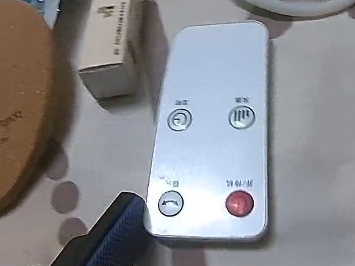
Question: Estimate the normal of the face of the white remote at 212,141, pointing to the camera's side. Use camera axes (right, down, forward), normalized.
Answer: [-0.29, -0.45, -0.84]

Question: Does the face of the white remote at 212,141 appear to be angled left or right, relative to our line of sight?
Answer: left

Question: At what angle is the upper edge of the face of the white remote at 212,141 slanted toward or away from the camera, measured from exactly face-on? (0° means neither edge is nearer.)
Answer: away by 26°

